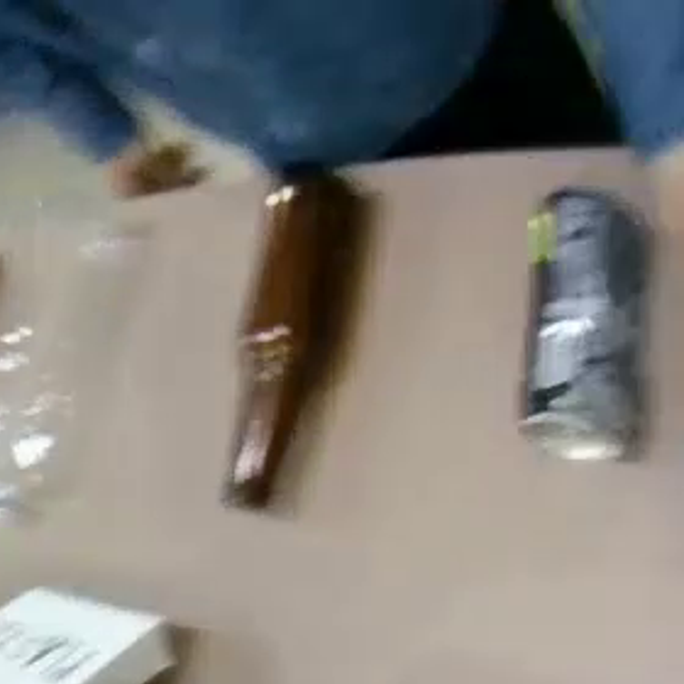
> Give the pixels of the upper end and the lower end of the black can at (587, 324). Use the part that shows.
(584, 189) and (580, 460)
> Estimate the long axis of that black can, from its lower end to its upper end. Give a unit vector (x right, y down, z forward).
(0.14, -0.93, 0.35)
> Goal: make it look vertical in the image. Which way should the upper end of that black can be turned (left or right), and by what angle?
turn it left by 1°
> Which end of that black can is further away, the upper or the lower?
upper
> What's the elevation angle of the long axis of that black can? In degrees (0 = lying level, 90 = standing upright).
0°
